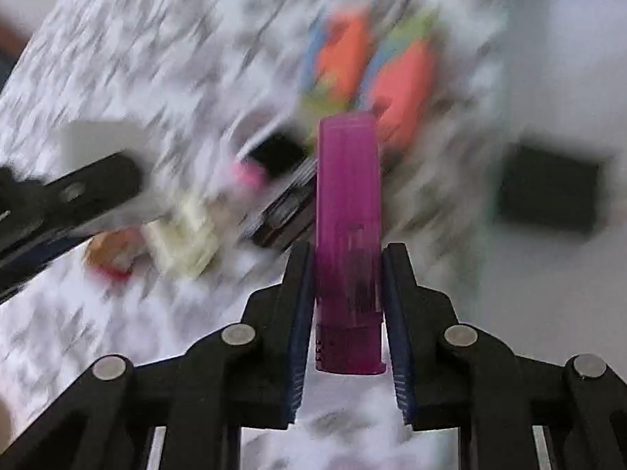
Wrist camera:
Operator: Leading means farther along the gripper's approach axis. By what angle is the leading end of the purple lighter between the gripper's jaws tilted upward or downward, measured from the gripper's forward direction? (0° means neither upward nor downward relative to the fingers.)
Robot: Up by 58 degrees.
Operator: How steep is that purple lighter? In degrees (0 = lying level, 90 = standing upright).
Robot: 9 degrees.
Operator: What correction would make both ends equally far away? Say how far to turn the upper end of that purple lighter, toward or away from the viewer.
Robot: Turn it toward the viewer by 4 degrees.
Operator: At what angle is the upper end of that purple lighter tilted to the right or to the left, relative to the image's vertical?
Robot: Right by 1 degree.
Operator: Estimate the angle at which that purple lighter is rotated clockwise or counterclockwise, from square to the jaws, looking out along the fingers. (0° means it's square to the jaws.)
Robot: CW by 1 degree.
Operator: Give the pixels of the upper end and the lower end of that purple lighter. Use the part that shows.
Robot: x=350, y=112 and x=346, y=374
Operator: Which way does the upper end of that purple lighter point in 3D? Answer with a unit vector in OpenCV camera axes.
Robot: x=0.03, y=-1.00, z=0.08
